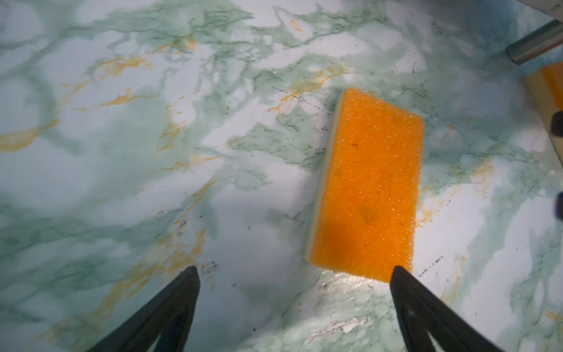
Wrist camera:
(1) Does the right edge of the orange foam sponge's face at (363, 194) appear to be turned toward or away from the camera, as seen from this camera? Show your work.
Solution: Normal (right, down, forward): x=0.20, y=-0.13, z=-0.97
Result: away from the camera
